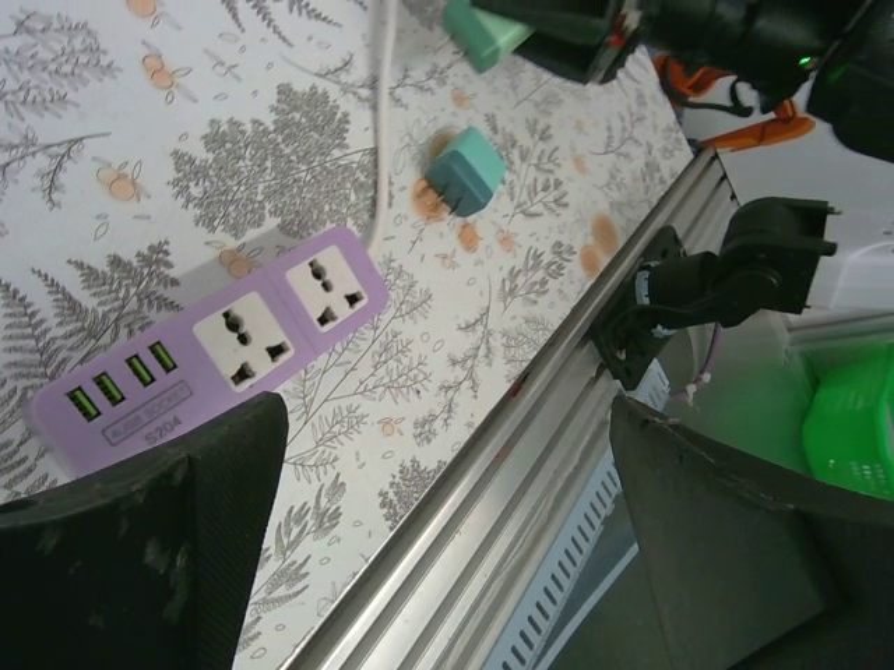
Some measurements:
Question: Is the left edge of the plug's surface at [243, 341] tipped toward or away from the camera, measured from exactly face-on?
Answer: Toward the camera

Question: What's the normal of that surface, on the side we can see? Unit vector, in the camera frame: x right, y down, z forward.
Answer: [0.65, -0.16, -0.74]

